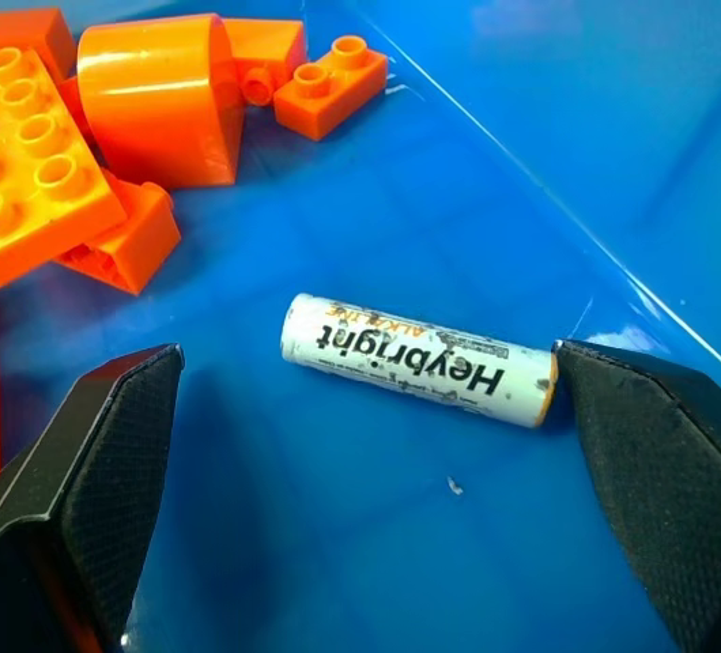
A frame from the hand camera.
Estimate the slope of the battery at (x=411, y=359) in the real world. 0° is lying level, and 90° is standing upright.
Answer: 0°
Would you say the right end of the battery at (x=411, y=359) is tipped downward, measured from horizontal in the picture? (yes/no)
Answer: yes
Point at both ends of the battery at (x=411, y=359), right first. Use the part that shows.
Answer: (x=552, y=397) and (x=284, y=324)
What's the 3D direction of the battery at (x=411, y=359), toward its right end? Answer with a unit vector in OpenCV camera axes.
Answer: (0.96, 0.26, -0.14)
